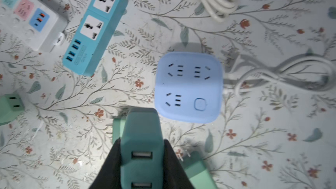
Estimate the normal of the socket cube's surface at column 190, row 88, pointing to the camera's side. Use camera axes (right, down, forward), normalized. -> (0.04, 0.05, -1.00)
